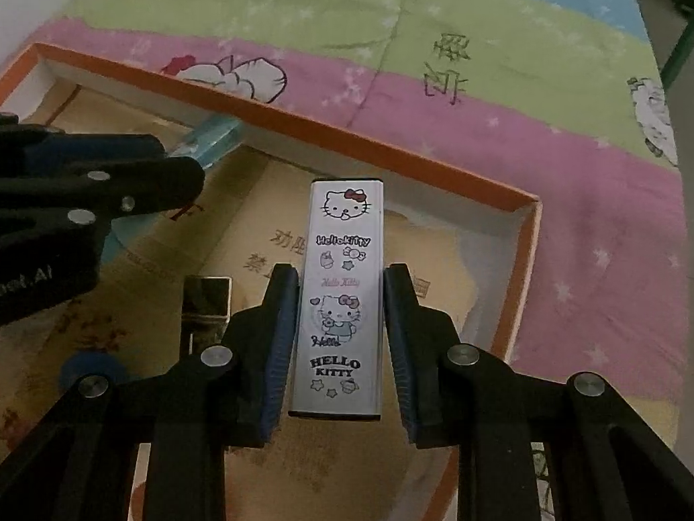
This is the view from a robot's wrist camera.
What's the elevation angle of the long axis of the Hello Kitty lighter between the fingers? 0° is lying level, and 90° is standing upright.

3 degrees

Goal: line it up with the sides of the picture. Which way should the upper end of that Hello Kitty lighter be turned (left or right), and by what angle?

Turn it left by 4 degrees

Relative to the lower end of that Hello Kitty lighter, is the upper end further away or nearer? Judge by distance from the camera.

Further away

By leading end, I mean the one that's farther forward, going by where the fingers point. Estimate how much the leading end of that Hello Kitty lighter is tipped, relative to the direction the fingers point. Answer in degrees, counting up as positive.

38

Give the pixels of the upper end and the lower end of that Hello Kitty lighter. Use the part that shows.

(347, 177) and (329, 418)

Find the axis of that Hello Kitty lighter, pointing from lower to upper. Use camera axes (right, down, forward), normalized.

(0.06, -0.91, 0.41)

